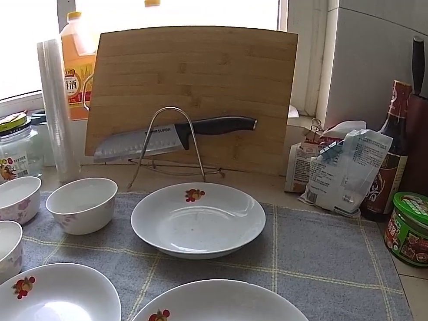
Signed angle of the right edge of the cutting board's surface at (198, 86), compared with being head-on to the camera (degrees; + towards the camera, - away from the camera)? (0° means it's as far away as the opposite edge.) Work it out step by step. Normal (right, down, forward): x=-0.22, y=-0.01, z=-0.98
Result: 16
